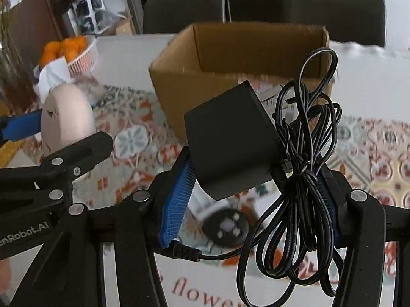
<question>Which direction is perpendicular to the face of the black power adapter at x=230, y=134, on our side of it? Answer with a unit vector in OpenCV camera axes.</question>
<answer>x=-0.42, y=-0.41, z=-0.81</answer>
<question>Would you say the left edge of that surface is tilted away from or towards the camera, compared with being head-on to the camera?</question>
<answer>away from the camera</answer>
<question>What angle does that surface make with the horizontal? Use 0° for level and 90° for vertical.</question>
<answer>16°</answer>
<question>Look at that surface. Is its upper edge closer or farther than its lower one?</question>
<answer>farther</answer>
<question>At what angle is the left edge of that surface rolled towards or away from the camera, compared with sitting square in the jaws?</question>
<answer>away from the camera by 16°</answer>
